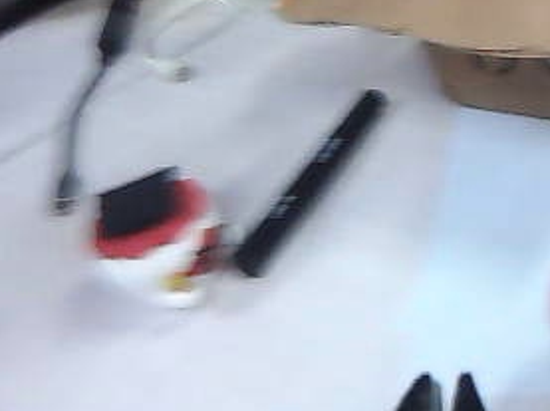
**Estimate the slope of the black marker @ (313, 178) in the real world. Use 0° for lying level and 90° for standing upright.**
1 deg

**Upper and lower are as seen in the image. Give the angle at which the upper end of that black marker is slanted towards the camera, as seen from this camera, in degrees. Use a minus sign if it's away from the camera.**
-39

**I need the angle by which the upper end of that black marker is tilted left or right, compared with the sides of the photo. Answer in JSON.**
{"direction": "right", "degrees": 38}

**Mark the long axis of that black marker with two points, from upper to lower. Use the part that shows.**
(380, 92) and (240, 270)

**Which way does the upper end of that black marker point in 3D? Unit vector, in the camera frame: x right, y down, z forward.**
x=0.50, y=-0.64, z=0.58

